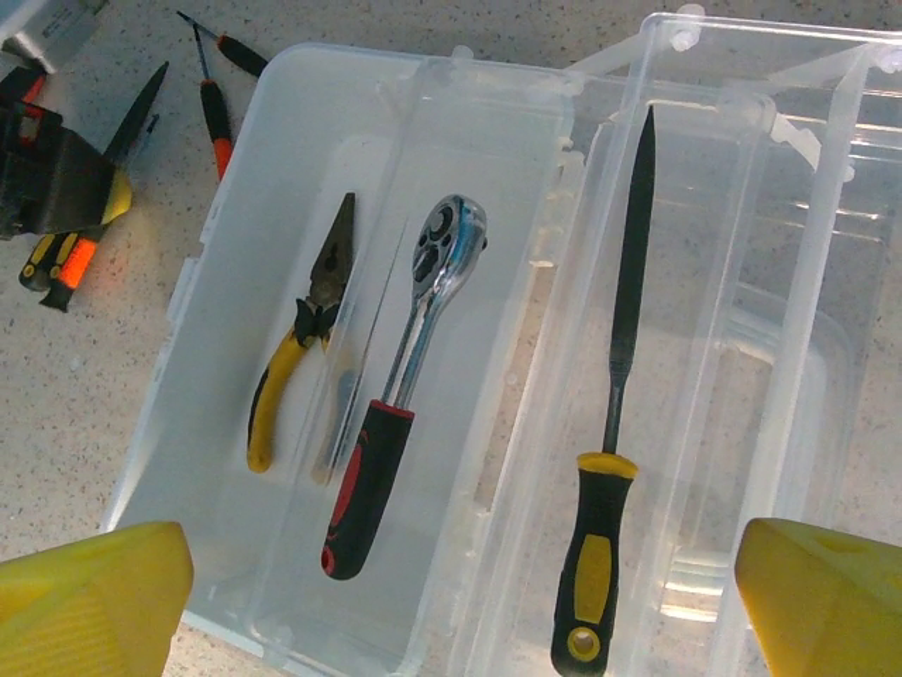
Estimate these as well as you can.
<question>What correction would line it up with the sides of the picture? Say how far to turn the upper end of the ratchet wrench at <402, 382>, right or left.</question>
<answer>turn it left by 19°</answer>
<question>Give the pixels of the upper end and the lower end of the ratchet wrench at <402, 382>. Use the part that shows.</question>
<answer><464, 197> and <336, 578></answer>
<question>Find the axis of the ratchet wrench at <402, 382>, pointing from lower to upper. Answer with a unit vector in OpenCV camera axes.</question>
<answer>x=0.31, y=-0.94, z=0.10</answer>
